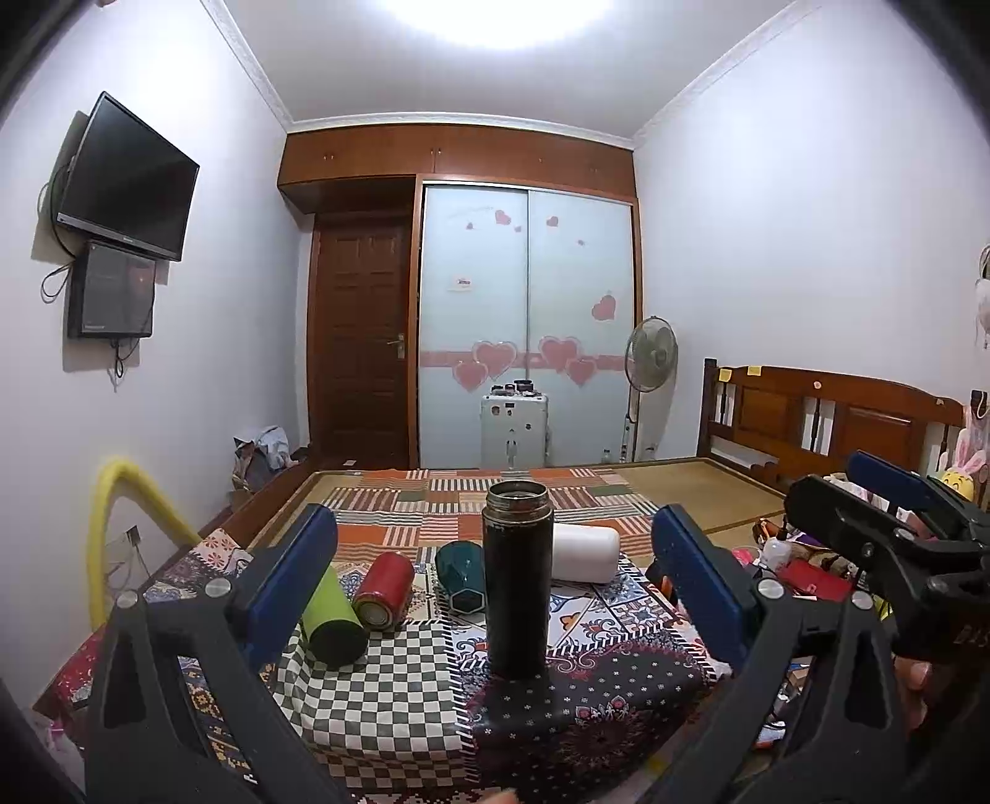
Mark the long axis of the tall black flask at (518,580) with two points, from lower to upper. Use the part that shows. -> (514,680) and (520,478)
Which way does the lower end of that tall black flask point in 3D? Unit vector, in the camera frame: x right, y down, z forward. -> x=0.00, y=1.00, z=0.06
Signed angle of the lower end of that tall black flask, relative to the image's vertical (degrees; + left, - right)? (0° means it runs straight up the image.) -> 2
